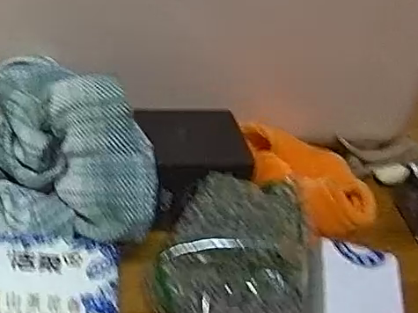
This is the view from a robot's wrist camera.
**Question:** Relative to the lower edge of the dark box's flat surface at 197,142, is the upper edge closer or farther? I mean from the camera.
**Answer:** Farther

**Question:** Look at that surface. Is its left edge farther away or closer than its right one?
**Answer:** Closer

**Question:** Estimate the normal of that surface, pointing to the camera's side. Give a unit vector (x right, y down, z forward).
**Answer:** (0.20, -0.78, -0.59)

